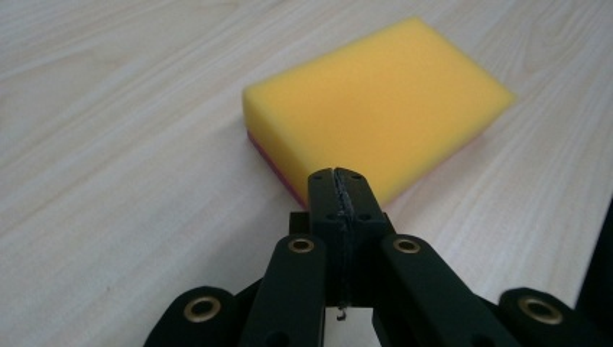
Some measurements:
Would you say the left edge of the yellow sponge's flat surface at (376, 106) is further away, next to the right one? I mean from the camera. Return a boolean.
false

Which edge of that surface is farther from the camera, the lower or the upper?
upper

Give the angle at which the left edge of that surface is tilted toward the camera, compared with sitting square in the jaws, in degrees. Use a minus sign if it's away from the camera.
6

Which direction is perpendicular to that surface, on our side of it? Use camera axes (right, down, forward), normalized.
[0.11, -0.44, -0.89]

